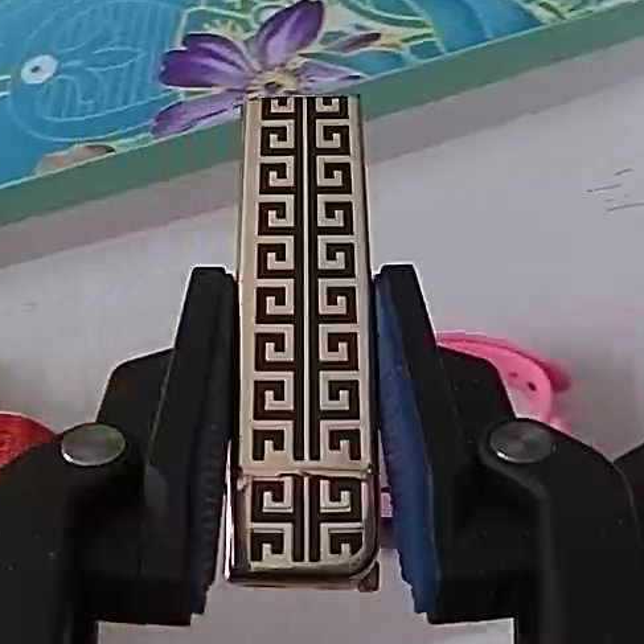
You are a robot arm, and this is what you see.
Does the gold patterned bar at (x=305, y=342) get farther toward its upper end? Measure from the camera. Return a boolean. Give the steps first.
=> Ends: upper (x=305, y=95); lower (x=304, y=586)
Axis, lower to upper (right, down, forward): x=-0.01, y=-0.93, z=0.37
Result: True
